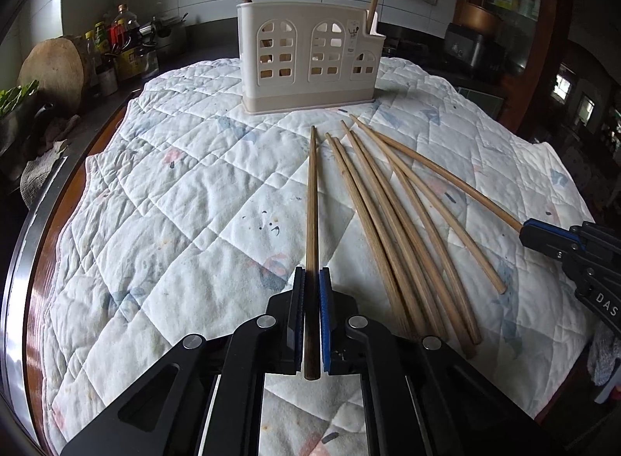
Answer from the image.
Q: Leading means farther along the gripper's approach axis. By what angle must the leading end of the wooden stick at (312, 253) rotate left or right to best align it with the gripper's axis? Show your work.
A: Ends: upper (313, 126); lower (312, 380)
Axis, lower to upper (right, down, forward): (0.01, -0.71, 0.70)
Fingers: (0.00, -0.32, 0.95)
Result: 0 degrees
